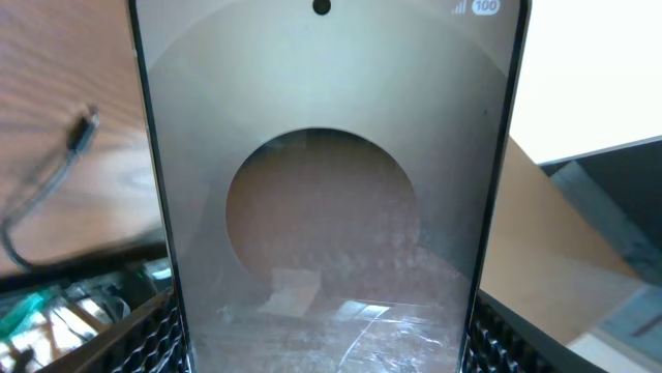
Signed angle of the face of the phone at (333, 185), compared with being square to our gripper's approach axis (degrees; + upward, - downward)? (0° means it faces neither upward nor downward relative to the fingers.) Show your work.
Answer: Normal (right, down, forward): x=-0.03, y=0.33, z=-0.94
Fingers: x=0.01, y=-0.44, z=0.90
Result: 7
